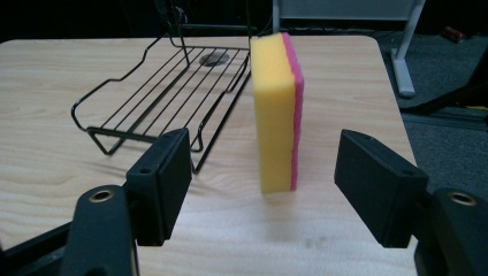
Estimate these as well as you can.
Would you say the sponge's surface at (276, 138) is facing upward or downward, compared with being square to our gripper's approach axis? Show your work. Normal (right, down, forward): x=0.01, y=0.71, z=-0.70
Fingers: x=-0.01, y=-0.31, z=0.95
Result: Down
